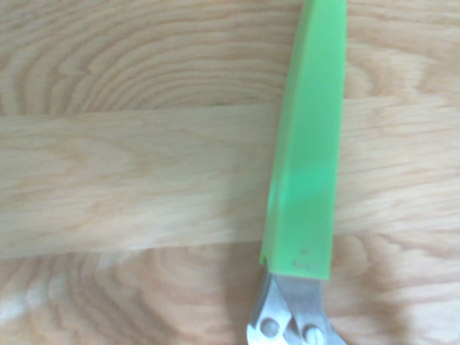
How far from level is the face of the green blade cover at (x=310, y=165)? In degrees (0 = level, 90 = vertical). 2 degrees
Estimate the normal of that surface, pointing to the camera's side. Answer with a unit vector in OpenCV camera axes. x=0.05, y=-0.09, z=-0.99
